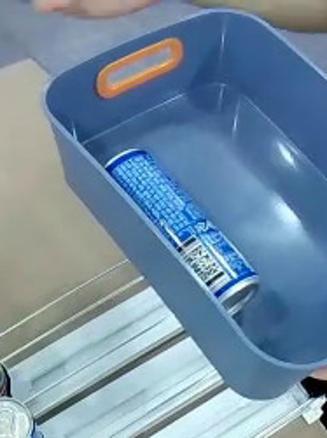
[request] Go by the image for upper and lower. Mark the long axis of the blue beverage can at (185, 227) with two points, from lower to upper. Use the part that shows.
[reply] (251, 302) and (117, 154)
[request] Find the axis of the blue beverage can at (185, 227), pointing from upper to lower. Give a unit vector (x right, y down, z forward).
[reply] (0.59, 0.67, -0.45)
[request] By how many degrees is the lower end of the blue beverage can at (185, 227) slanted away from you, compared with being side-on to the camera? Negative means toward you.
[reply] -25
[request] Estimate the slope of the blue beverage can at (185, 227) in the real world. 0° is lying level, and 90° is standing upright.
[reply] 0°
